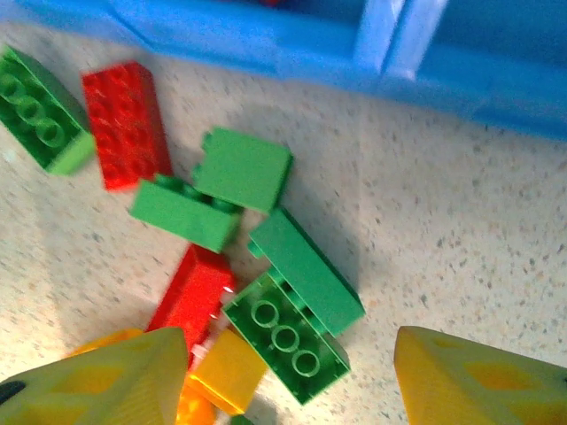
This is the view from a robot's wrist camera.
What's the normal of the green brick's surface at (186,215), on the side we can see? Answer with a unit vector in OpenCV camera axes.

[-0.11, 0.03, -0.99]

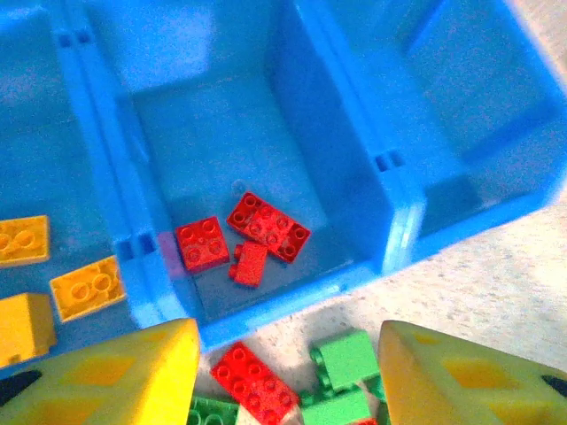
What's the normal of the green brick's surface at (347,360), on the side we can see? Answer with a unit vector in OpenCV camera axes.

[0.12, -0.27, -0.95]

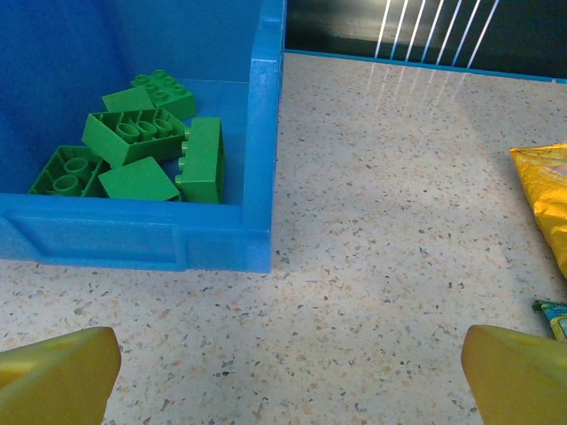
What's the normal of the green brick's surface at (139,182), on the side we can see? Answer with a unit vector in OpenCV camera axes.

[0.06, -0.64, -0.76]

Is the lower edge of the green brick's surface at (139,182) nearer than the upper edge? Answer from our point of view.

Yes

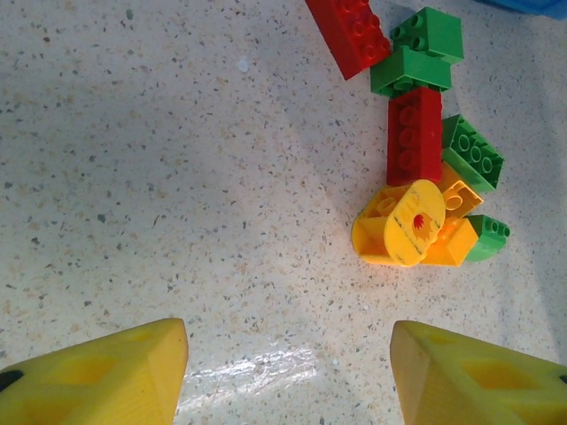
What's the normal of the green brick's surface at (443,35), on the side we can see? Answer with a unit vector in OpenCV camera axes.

[0.46, -0.07, -0.88]

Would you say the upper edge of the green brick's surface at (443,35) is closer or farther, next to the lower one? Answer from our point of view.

Farther

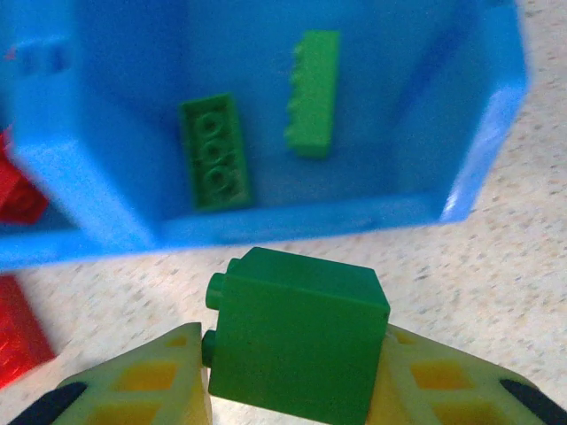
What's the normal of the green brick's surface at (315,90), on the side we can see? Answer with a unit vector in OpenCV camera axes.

[-0.09, -0.08, -0.99]

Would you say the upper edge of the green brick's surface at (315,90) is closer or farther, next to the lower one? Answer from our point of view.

Farther

